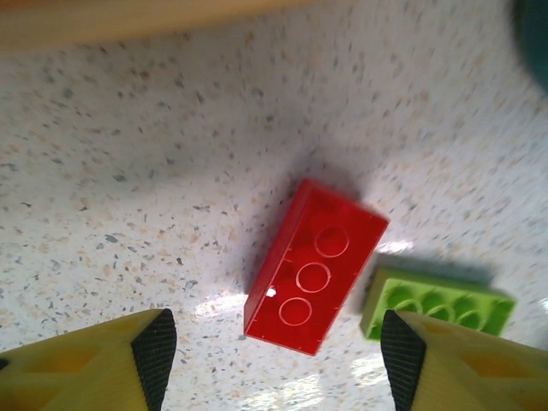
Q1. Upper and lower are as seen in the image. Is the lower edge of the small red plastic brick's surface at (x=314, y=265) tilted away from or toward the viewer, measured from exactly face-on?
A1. Away.

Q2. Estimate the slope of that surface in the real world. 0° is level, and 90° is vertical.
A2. 2°.

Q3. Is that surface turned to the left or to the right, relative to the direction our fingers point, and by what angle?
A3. 7° right.

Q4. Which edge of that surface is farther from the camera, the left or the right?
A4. Right.

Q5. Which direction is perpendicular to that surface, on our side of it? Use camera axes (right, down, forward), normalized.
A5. (0.10, 0.26, -0.96)

